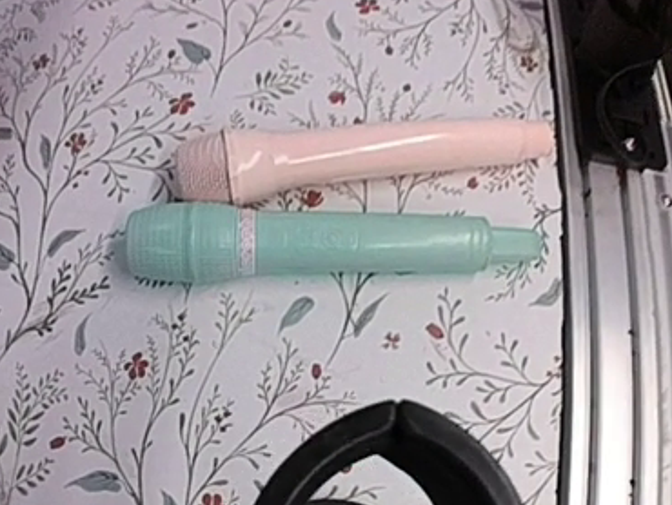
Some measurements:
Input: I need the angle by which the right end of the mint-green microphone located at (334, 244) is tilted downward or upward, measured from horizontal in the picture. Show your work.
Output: Ends: right (542, 250); left (126, 243)
Result: Downward by 1°
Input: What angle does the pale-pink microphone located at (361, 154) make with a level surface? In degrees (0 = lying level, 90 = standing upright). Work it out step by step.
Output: Ends: left (170, 178); right (553, 139)
Axis, right to left (right, down, forward): [-0.96, 0.15, -0.25]
Up: [0.05, -0.43, -0.90]
Result: 7°
